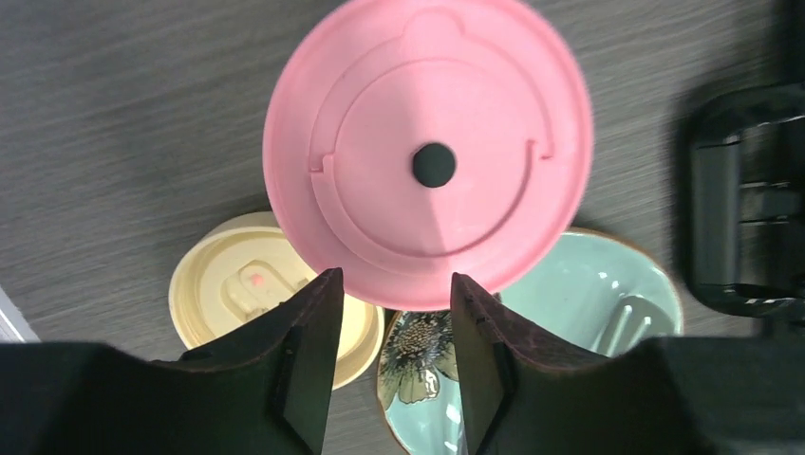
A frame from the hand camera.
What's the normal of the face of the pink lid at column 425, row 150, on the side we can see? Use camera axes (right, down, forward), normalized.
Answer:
[0.09, 0.36, -0.93]
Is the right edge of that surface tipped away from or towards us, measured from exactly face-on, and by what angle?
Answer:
8 deg away.
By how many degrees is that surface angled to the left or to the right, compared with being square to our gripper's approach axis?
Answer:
6 deg right.
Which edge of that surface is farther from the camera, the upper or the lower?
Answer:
Lower.
